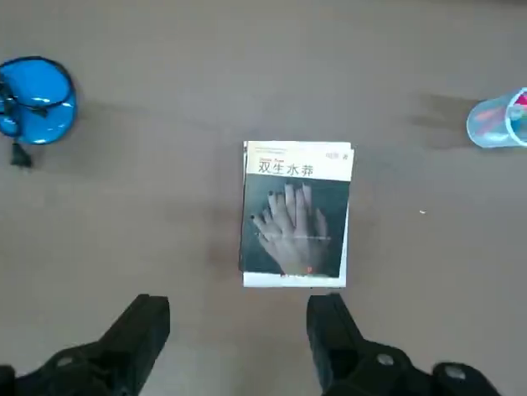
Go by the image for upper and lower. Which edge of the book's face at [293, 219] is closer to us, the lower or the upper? upper
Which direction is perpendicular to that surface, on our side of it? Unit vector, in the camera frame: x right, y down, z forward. x=0.00, y=0.11, z=-0.99
